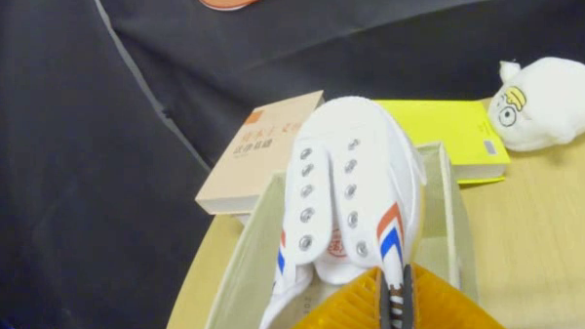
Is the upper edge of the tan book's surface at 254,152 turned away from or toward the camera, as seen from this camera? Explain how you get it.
Normal (right, down, forward): [-0.46, -0.71, -0.54]
Result: away from the camera
